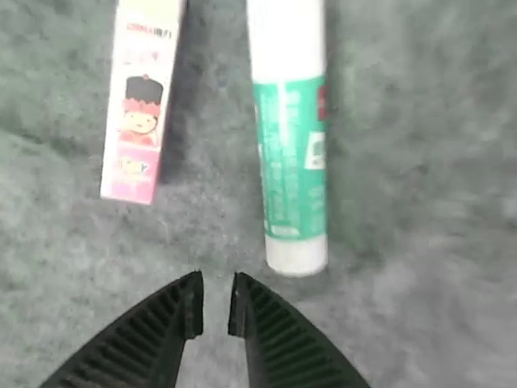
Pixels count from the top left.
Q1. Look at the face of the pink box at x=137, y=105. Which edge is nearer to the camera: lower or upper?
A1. Upper

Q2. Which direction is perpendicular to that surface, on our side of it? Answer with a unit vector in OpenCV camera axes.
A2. (0.07, 0.36, -0.93)

